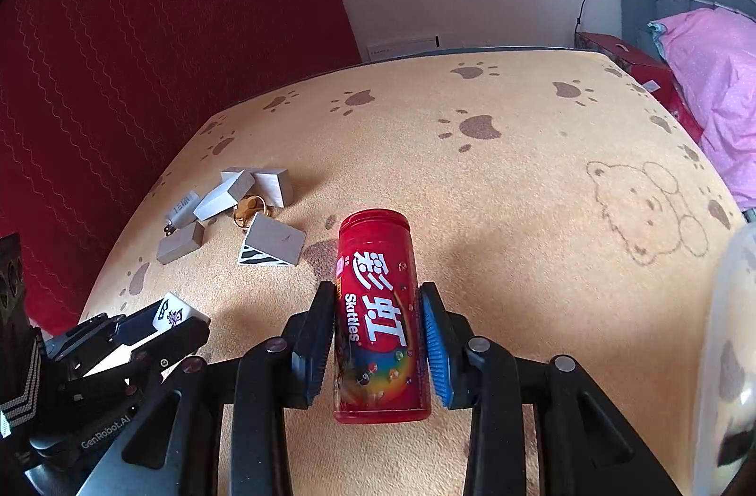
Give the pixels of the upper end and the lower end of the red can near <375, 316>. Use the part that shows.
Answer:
<372, 209> and <380, 423>
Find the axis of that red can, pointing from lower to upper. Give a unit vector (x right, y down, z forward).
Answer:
x=-0.04, y=-0.85, z=0.52
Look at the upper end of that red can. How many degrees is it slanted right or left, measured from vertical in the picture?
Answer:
2° left.
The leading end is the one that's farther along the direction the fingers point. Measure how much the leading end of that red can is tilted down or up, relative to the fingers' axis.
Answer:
37° up.
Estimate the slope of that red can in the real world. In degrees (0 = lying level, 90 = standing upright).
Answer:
4°.
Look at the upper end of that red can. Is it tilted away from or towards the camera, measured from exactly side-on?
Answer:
Away from the camera.
